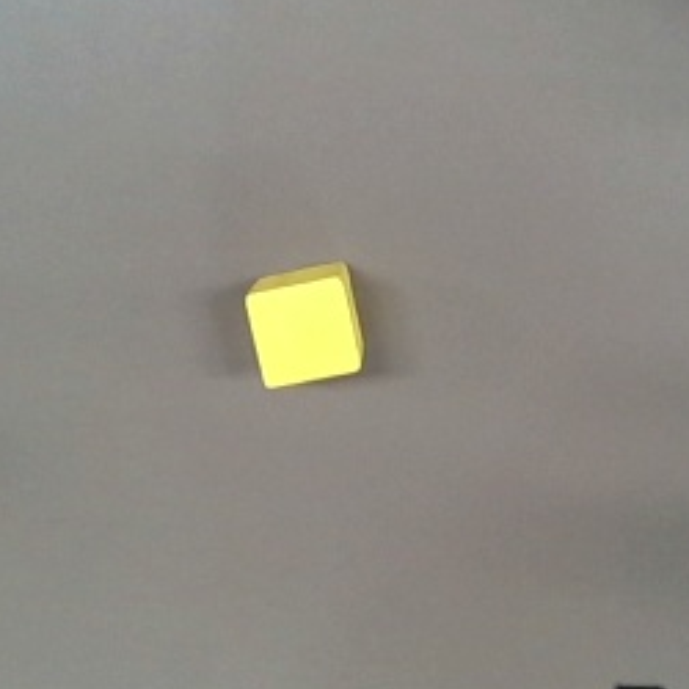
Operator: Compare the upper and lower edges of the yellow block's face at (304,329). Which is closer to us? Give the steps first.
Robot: Normal (right, down, forward): (-0.07, 0.22, -0.97)
Result: upper
